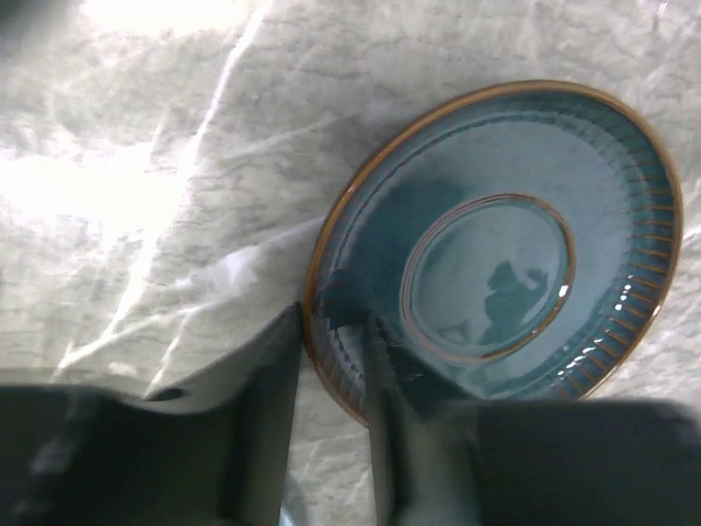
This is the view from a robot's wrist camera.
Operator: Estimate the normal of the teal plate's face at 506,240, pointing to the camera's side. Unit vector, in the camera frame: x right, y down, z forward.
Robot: [0.18, 0.40, -0.90]
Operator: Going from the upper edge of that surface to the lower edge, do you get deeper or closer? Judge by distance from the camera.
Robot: deeper
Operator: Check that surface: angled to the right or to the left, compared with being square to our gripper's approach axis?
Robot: to the right
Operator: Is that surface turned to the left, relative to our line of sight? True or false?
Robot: false
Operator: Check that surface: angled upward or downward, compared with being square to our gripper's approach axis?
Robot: upward
